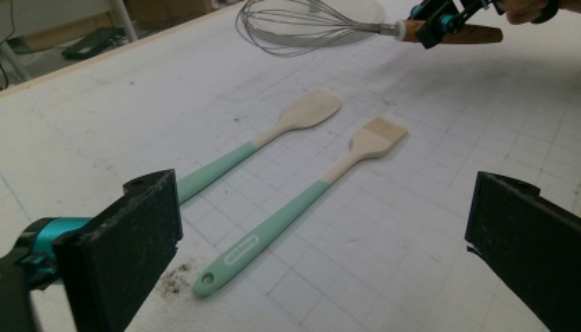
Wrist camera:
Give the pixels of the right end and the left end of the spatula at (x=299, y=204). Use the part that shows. (x=396, y=119) and (x=195, y=294)
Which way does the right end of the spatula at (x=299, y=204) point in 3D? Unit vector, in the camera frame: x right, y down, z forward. [0.70, -0.53, 0.48]
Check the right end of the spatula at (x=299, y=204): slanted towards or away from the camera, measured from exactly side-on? away from the camera
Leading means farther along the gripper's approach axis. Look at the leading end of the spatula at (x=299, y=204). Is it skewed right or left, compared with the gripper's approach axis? right
